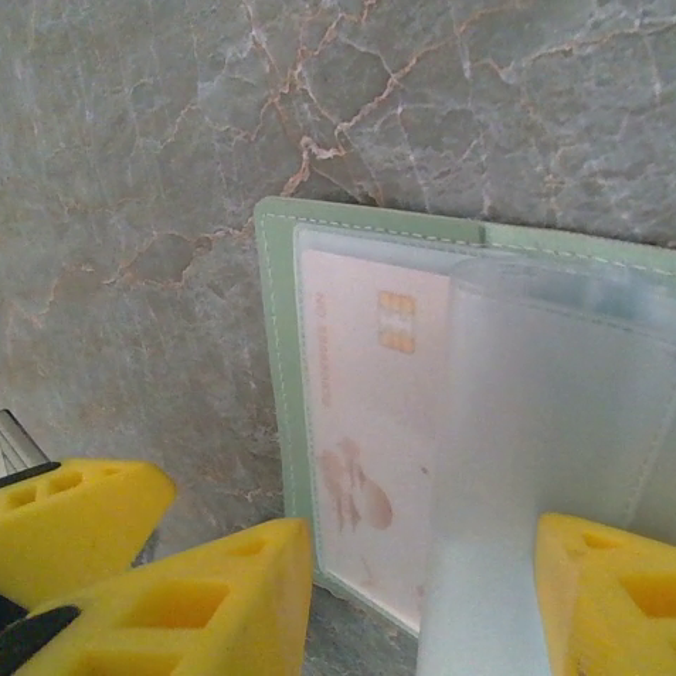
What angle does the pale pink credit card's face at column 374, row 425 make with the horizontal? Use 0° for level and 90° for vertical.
2°.
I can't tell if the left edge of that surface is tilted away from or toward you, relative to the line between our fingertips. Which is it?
Away.
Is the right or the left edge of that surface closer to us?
Right.
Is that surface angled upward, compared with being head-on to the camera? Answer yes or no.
No.
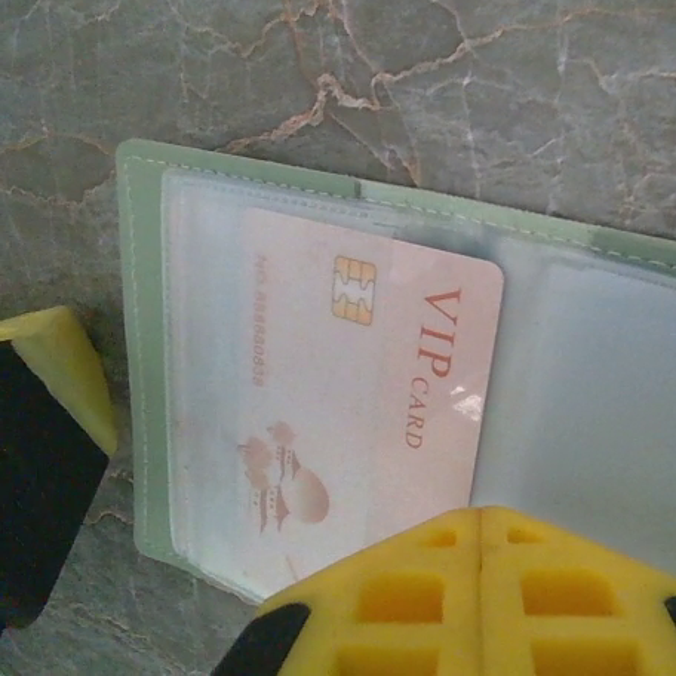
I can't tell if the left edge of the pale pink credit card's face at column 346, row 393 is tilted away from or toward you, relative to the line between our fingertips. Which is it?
Away.
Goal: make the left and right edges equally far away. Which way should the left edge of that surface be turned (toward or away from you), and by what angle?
Turn it 39° toward me.
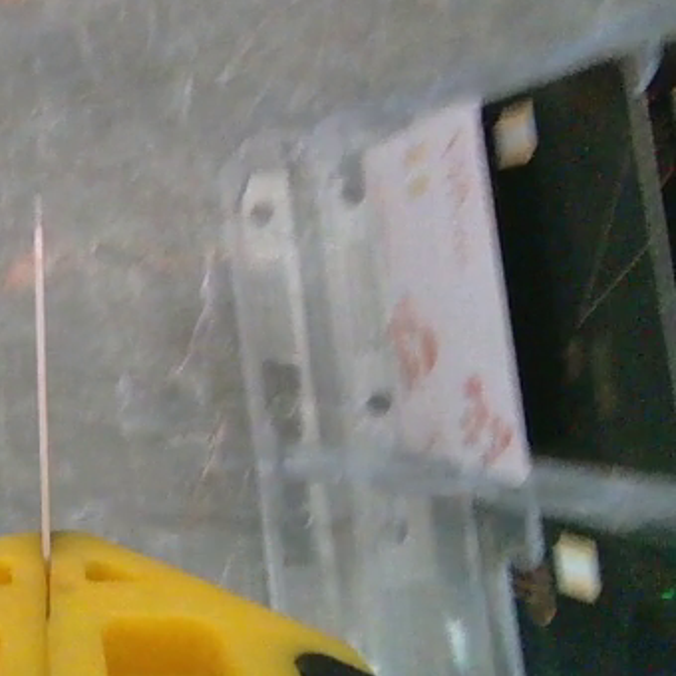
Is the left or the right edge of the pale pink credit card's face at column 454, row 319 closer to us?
Right.
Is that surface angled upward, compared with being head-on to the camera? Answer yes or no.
No.
